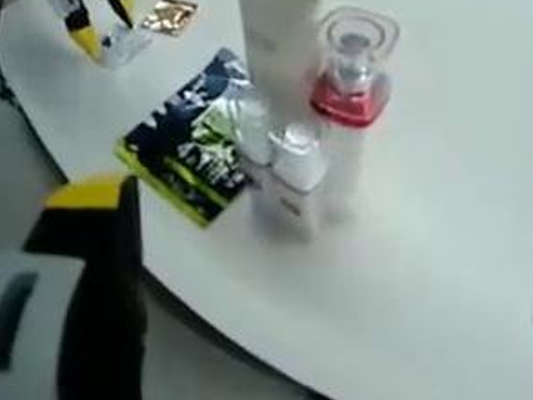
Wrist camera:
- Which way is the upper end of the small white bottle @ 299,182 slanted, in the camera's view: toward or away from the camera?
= toward
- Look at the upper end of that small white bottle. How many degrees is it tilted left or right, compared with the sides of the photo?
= 4° left
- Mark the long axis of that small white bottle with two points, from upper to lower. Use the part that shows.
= 296,124 and 304,239
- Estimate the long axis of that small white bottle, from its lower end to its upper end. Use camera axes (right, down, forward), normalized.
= (-0.09, -0.51, -0.86)
